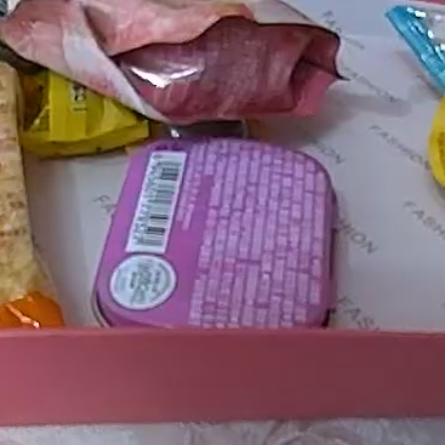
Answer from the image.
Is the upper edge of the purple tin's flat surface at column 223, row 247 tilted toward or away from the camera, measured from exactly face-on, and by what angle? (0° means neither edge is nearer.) 38 deg away
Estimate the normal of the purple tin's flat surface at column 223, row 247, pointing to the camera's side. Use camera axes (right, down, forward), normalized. x=0.04, y=-0.64, z=-0.77
